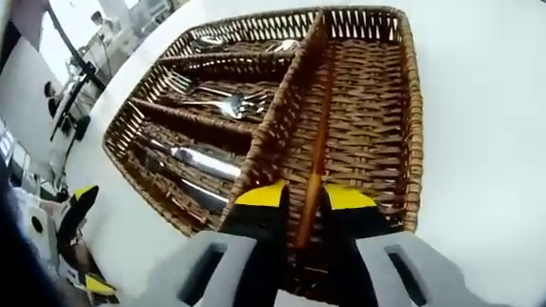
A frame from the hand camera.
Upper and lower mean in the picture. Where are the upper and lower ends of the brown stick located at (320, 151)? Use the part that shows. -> (333, 50) and (301, 249)
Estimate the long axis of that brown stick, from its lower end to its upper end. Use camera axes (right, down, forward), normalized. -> [0.25, -0.90, 0.35]
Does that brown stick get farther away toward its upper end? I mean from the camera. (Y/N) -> Y
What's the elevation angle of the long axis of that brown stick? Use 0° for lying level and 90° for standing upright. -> 0°.
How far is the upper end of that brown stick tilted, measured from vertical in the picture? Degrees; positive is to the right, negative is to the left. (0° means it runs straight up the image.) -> 9
